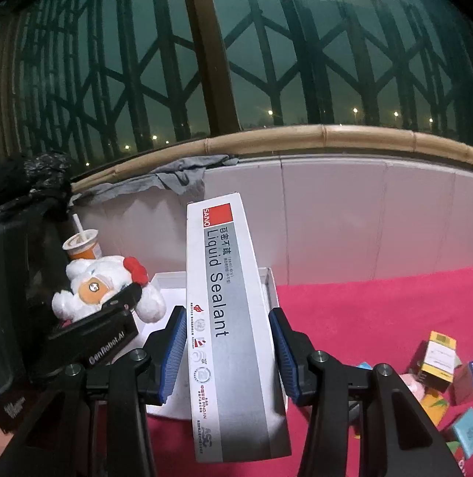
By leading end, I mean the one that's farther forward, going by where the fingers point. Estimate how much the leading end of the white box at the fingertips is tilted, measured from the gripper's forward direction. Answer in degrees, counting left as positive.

7

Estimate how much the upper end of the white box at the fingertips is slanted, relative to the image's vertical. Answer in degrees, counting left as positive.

7

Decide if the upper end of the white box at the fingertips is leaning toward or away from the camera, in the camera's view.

away from the camera

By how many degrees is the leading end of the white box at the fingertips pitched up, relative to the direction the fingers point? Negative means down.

34

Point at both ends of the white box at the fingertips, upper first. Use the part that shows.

(213, 195) and (244, 462)

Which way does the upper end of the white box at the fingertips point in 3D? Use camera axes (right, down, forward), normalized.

(-0.13, -0.71, 0.69)

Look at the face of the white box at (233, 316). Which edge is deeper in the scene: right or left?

the left edge

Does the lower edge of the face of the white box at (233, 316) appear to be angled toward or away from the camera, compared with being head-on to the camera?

toward the camera

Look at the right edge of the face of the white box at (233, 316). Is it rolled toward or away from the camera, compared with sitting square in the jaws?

toward the camera

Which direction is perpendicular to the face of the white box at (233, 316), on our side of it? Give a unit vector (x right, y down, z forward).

(-0.18, -0.66, -0.73)

